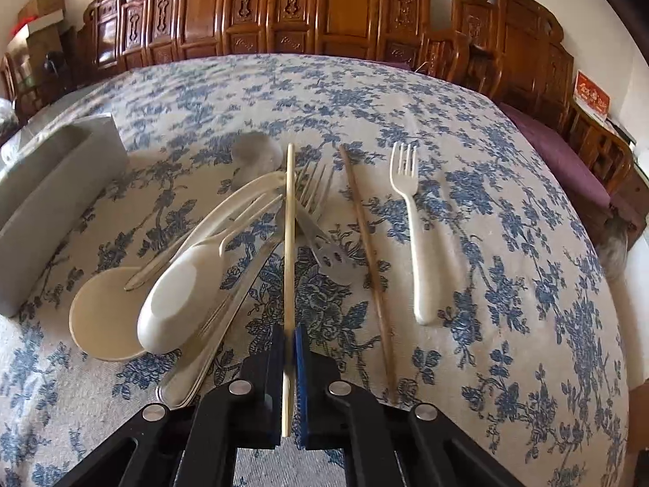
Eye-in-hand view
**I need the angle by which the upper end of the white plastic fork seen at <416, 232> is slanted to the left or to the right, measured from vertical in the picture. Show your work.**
Ends: upper <394, 142>; lower <429, 324>
Result: left by 11°

